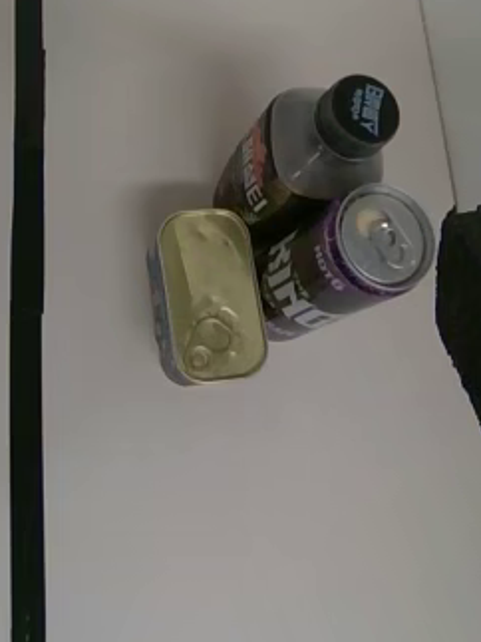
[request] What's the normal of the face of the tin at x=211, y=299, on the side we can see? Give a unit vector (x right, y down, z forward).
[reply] [0.24, -0.13, -0.96]
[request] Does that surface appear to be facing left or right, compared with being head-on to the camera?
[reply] right
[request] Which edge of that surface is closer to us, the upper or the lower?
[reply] lower
